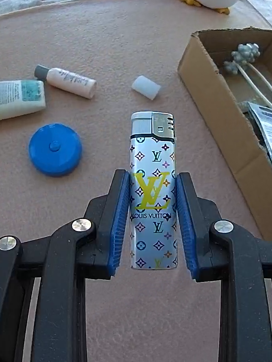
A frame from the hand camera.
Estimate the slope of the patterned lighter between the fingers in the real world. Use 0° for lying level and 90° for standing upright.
13 degrees
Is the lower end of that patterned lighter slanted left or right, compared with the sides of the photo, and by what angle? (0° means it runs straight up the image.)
Right by 1 degree
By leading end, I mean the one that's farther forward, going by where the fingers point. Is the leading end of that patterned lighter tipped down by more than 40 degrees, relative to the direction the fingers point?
No
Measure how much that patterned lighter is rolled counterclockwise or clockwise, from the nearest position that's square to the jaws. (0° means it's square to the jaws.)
Counterclockwise by 1 degree
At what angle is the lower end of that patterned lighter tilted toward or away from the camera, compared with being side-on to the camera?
Toward by 4 degrees
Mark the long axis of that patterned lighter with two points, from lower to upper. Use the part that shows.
(154, 269) and (152, 111)
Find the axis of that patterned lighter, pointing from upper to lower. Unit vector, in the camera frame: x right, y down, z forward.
x=-0.01, y=1.00, z=-0.10
